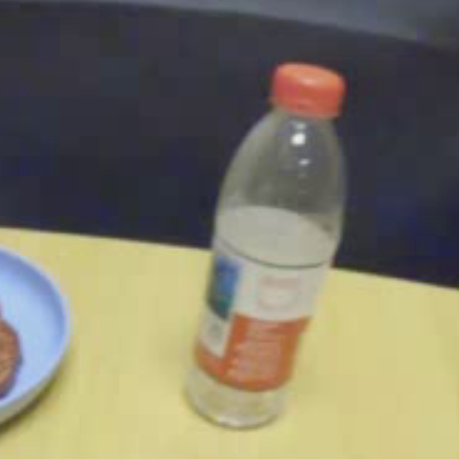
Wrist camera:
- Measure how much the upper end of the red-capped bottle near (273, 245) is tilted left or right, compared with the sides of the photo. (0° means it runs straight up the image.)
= 13° right.
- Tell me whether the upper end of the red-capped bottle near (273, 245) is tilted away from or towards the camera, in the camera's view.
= Towards the camera.
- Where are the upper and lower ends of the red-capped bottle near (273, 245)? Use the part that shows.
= (310, 64) and (224, 425)
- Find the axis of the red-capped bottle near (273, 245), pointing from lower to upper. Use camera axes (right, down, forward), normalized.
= (0.18, -0.92, -0.35)
